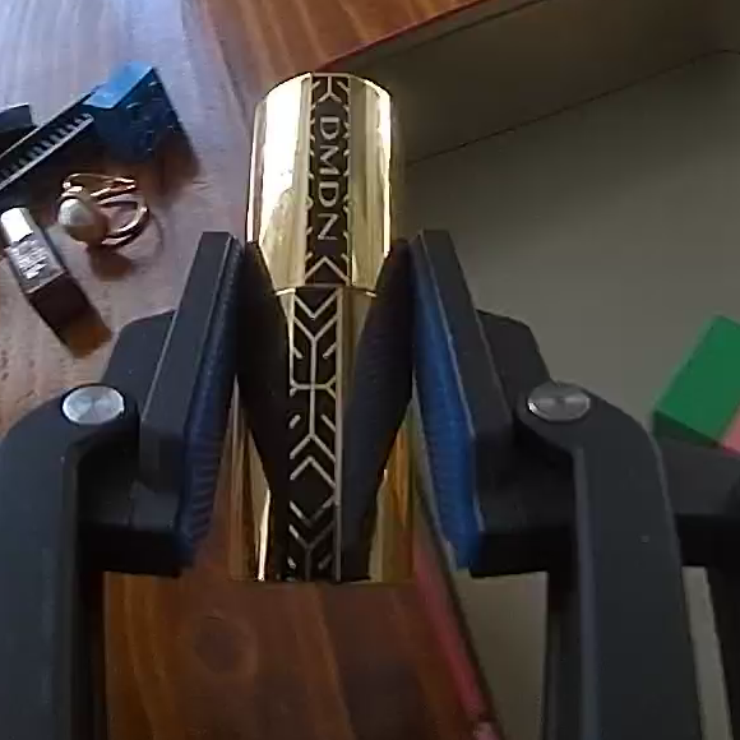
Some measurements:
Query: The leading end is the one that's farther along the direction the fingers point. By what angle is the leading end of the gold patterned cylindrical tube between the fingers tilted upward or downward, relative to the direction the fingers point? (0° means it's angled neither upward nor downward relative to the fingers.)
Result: upward by 38°
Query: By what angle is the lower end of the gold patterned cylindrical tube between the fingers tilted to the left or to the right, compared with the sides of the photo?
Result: to the left by 2°
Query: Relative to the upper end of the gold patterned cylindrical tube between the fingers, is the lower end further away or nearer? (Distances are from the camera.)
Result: nearer
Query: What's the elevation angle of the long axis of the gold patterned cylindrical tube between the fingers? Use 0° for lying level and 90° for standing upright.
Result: 18°
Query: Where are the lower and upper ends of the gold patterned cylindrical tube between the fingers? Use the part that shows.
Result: 315,583 and 334,74
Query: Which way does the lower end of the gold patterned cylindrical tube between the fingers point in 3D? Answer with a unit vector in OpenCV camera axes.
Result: [-0.01, 0.97, -0.25]
